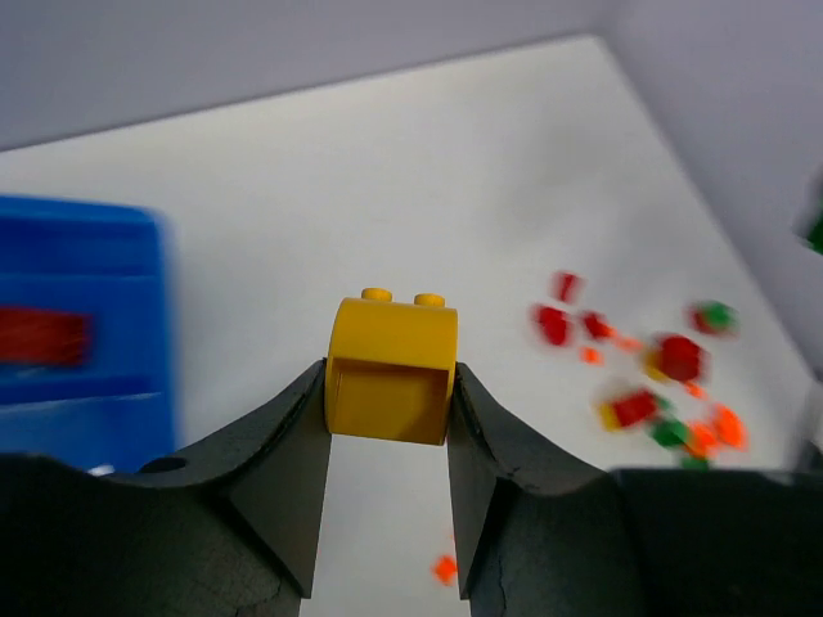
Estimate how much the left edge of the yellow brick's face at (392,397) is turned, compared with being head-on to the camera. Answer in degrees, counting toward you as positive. -5
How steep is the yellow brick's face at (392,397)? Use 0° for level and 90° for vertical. 44 deg
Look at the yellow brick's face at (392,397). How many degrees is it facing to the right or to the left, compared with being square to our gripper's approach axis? 3 deg left
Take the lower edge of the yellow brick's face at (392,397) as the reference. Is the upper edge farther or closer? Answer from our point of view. closer
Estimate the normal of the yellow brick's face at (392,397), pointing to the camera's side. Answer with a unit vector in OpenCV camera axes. (-0.05, 0.15, -0.99)
